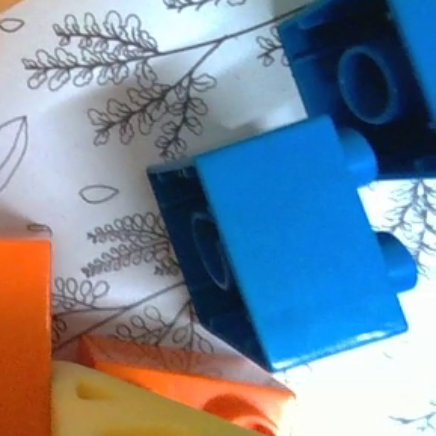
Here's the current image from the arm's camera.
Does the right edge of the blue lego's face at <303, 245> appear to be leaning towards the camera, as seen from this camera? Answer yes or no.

no

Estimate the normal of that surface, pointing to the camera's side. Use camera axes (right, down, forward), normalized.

x=0.32, y=0.04, z=-0.95

